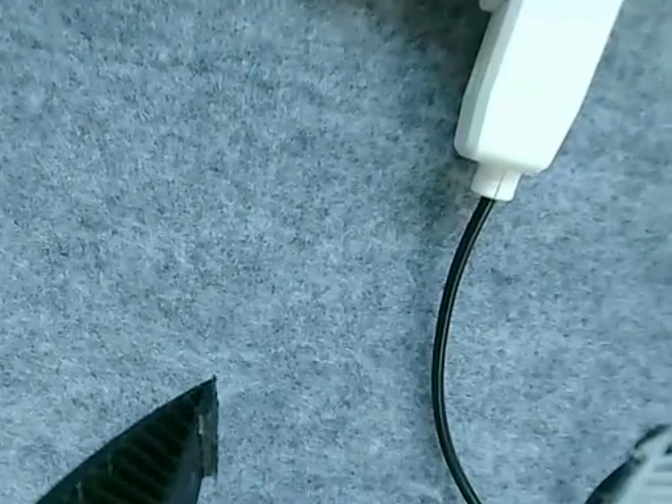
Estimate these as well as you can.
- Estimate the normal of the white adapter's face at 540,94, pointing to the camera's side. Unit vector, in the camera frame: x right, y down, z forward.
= [-0.01, 0.23, -0.97]
